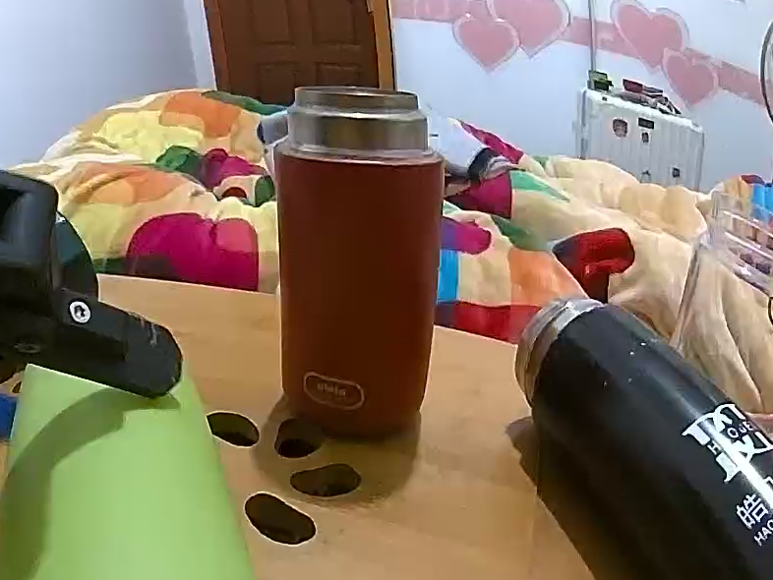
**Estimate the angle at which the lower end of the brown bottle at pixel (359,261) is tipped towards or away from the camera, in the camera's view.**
Away by 20 degrees

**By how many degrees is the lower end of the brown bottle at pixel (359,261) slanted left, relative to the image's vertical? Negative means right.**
0

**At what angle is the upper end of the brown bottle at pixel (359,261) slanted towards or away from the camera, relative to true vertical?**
0 degrees

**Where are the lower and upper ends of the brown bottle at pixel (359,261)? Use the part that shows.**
(353,436) and (351,87)

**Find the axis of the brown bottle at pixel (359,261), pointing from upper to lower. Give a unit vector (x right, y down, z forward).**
[-0.06, 0.93, 0.36]

